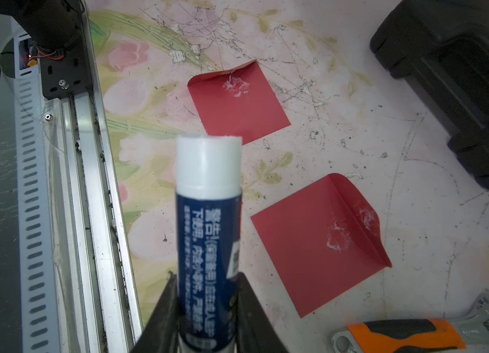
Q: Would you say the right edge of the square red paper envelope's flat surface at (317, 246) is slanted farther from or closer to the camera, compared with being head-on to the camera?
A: Farther from the camera.
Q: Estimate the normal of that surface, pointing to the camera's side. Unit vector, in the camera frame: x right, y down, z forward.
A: x=0.13, y=-0.25, z=-0.96
